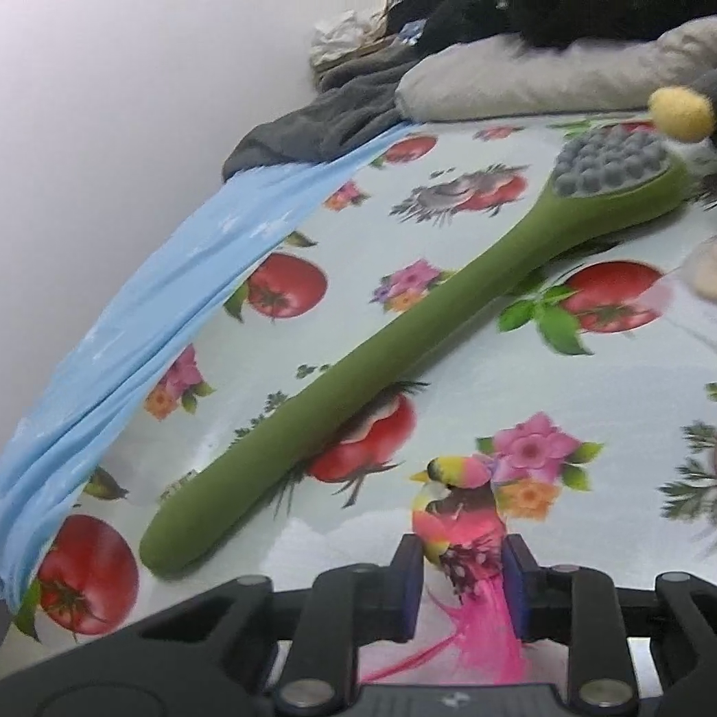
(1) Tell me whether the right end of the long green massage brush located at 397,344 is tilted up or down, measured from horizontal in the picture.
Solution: up
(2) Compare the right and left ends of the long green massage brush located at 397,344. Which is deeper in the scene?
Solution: the right end
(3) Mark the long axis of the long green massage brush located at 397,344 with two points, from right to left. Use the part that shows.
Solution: 668,144 and 147,568
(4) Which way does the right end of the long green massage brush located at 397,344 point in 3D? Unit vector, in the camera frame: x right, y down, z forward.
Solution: (0.77, -0.63, 0.14)
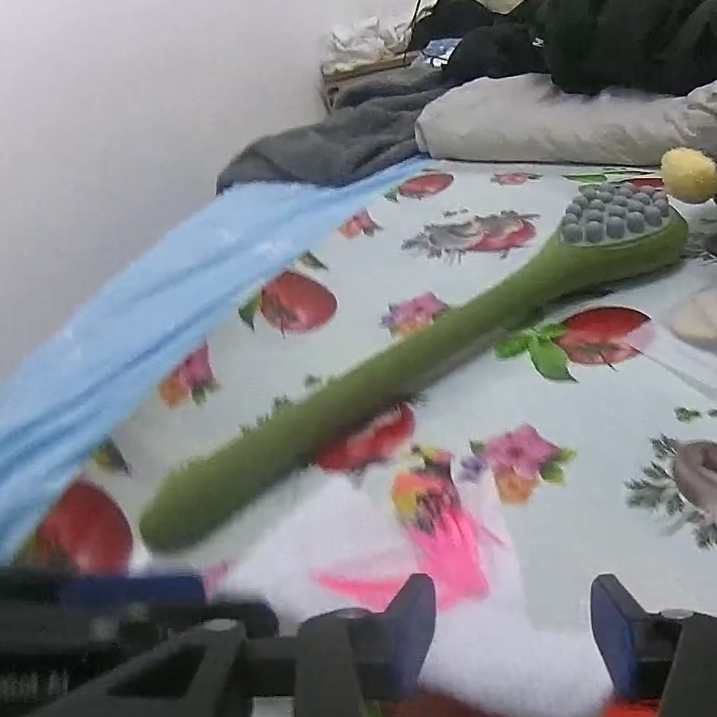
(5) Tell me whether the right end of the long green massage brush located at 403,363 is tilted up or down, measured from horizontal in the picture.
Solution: up
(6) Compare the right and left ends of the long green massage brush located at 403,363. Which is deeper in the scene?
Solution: the right end
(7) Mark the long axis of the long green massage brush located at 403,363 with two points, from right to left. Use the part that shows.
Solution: 674,203 and 146,544
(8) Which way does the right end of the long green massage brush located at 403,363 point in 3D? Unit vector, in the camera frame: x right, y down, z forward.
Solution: (0.82, -0.51, 0.25)
